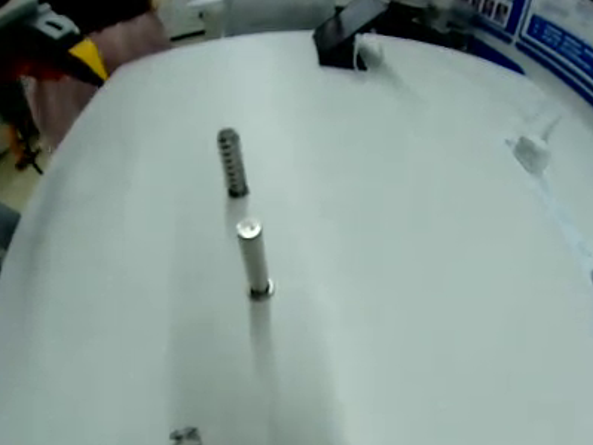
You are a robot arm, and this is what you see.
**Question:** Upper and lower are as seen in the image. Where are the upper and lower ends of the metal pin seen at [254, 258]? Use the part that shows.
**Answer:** [246, 219] and [262, 298]

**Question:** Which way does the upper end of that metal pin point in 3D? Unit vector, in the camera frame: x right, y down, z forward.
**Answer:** [-0.01, -0.68, -0.73]

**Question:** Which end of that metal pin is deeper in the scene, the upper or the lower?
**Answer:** The lower end

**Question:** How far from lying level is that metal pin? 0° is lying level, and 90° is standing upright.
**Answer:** 89°

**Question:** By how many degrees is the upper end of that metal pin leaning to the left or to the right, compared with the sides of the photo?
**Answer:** To the left by 11°

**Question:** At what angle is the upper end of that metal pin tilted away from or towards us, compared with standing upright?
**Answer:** Away from us by 1°

